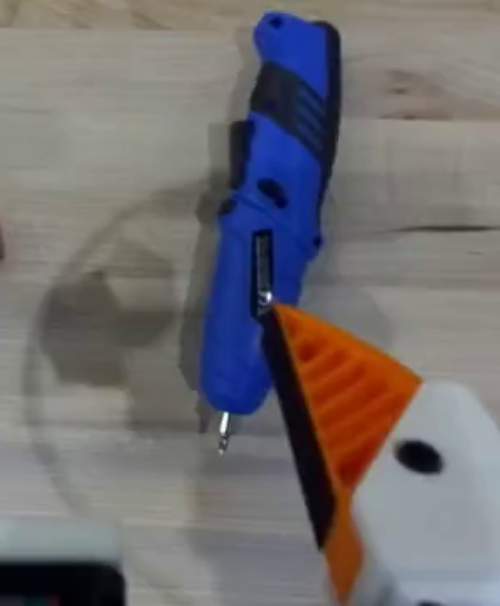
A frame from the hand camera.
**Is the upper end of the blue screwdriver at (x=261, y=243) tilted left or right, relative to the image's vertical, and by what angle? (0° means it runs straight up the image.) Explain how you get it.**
Ends: upper (x=312, y=16); lower (x=215, y=450)
Result: 13 deg right

